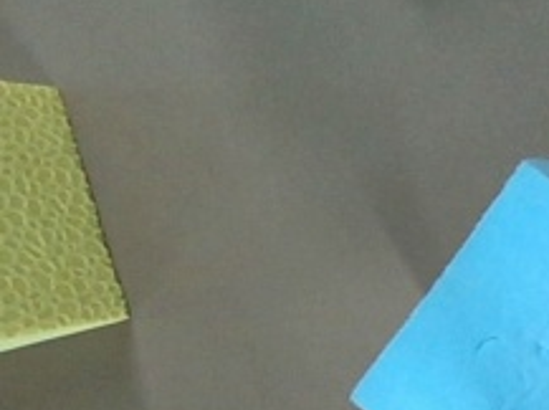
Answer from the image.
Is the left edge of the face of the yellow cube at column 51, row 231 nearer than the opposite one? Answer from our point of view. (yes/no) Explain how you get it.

Normal (right, down, forward): [0.83, -0.25, -0.51]
Result: yes

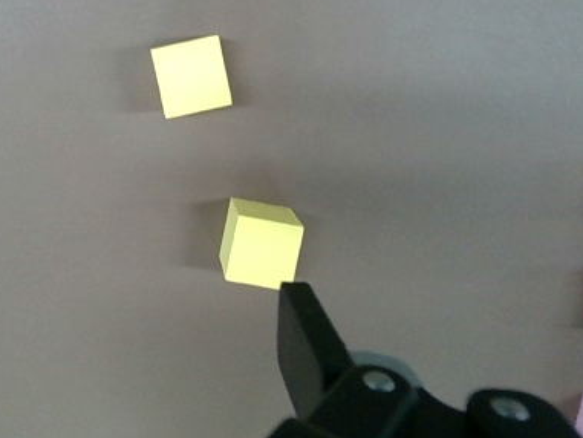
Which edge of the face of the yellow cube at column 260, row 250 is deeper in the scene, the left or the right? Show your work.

Normal (right, down, forward): [0.21, 0.28, -0.94]
Result: right

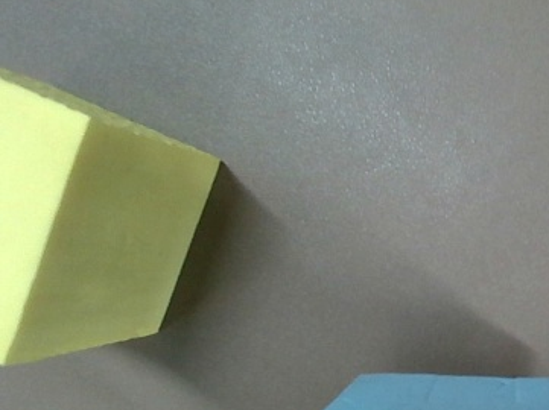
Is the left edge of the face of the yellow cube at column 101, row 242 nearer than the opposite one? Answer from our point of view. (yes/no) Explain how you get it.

Normal (right, down, forward): [0.84, 0.36, -0.40]
Result: yes

